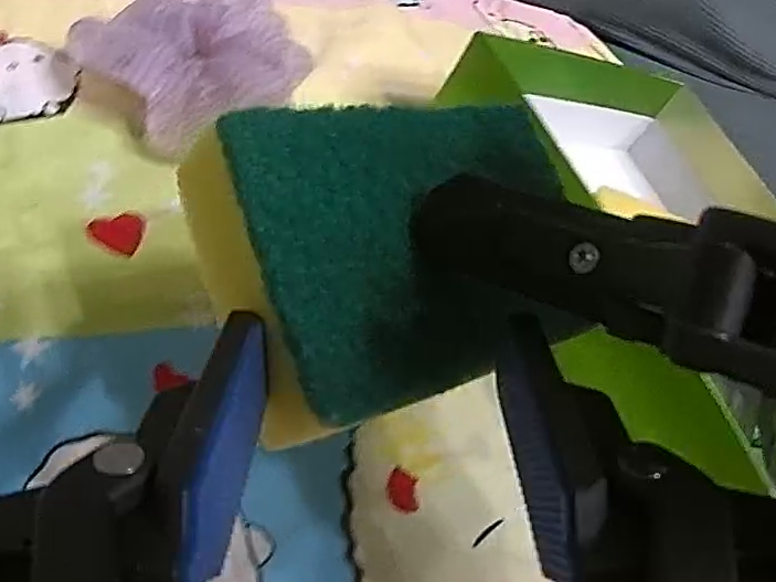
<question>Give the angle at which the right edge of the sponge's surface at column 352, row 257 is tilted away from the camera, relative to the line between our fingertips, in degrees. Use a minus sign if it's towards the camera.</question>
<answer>28</answer>
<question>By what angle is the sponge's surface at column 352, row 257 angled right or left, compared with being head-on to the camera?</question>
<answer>27 degrees right</answer>
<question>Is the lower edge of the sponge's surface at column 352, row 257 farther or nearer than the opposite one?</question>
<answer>Nearer</answer>
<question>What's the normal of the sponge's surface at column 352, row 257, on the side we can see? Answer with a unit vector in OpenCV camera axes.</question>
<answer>x=0.47, y=-0.27, z=-0.84</answer>
